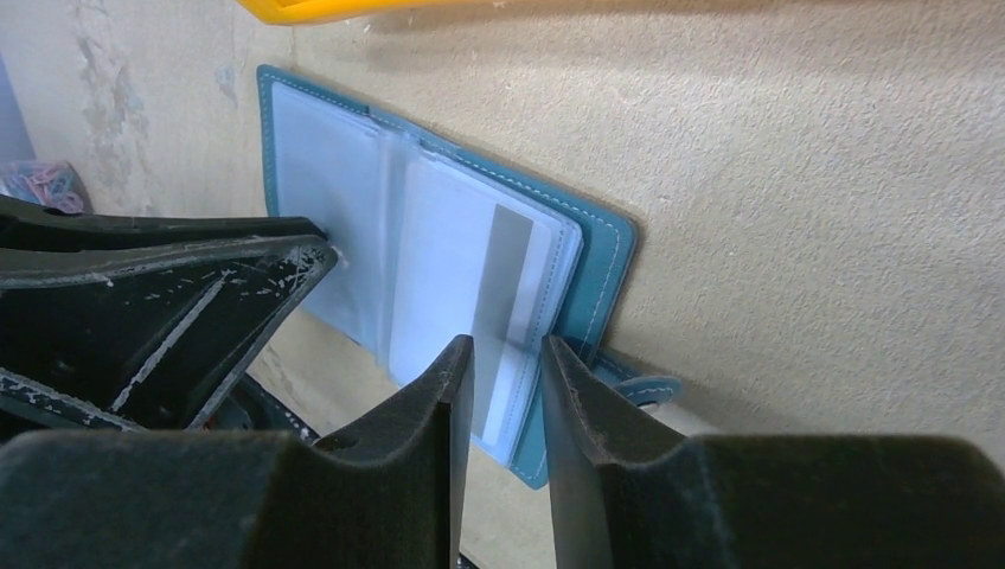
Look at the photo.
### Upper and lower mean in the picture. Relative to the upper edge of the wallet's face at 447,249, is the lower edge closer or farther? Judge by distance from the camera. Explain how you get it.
Normal (right, down, forward): [-0.60, 0.33, -0.73]
Result: Farther

